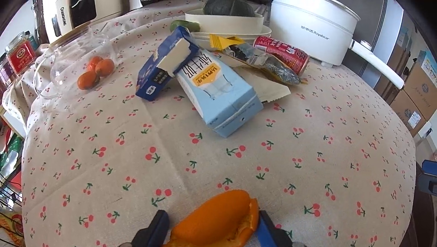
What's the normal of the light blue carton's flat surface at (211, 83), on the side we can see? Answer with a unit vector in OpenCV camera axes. (-0.45, -0.40, -0.80)
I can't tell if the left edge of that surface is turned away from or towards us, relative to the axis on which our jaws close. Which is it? Away.
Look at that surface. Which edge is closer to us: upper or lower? Lower.
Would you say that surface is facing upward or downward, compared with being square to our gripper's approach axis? Up.
